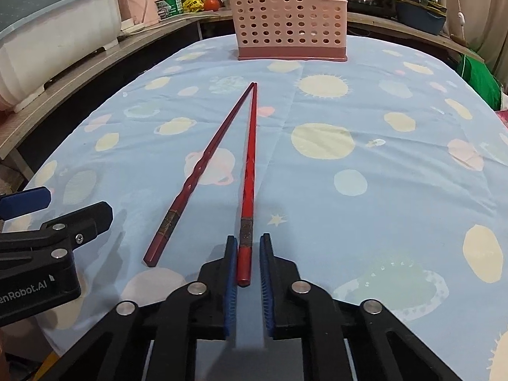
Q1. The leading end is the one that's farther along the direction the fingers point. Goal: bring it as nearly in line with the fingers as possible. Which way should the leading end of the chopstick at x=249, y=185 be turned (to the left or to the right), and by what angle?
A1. turn it to the left by 3 degrees

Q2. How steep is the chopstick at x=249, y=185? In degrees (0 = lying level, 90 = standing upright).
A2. 1 degree

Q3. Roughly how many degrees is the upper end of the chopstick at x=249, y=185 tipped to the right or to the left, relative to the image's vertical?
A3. to the right by 3 degrees

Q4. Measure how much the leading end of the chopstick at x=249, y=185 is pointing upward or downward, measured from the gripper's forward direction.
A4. upward by 33 degrees

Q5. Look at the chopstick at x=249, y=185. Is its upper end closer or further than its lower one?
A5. further

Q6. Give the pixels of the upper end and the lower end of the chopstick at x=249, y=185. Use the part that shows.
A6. x=255, y=83 and x=243, y=286

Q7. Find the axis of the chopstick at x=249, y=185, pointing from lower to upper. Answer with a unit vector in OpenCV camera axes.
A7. (0.03, -0.76, 0.65)

